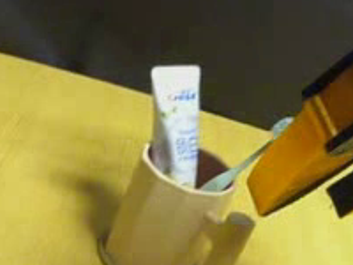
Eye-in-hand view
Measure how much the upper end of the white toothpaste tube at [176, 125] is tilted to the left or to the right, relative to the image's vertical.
0 deg
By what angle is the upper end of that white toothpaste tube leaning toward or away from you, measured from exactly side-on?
Away by 6 deg
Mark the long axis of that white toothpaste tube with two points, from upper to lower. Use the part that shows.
[176, 66] and [175, 184]
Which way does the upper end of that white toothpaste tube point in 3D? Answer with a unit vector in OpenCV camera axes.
x=0.01, y=-1.00, z=0.09
